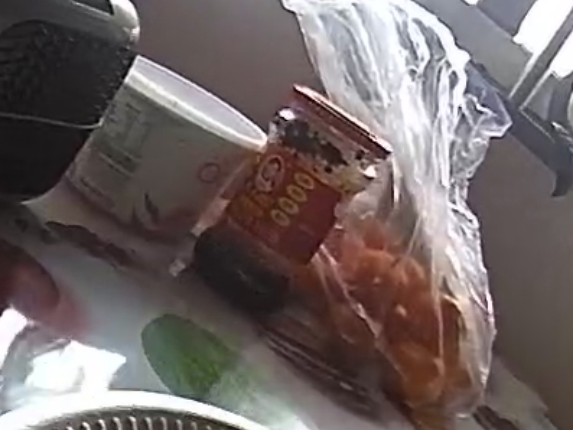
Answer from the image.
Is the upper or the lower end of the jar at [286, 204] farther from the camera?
The lower end
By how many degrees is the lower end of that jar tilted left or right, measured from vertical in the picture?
32 degrees left
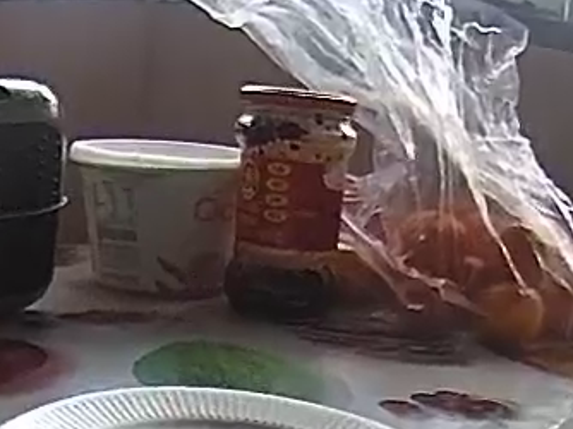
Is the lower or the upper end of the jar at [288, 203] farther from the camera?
The lower end
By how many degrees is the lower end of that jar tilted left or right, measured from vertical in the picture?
7 degrees left
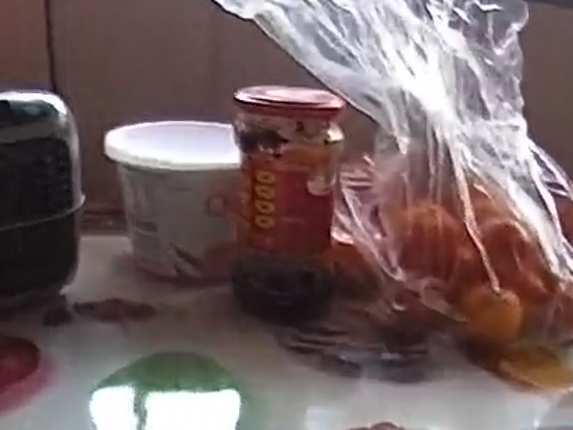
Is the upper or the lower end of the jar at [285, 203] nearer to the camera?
The upper end
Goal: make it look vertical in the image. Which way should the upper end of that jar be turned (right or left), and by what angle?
Turn it 2 degrees left
